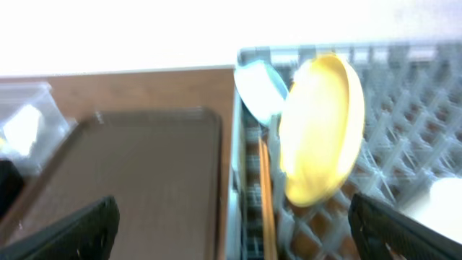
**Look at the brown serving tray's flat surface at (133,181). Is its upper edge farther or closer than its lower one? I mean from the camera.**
farther

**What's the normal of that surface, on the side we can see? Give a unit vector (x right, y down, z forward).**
(-0.05, -0.73, -0.68)

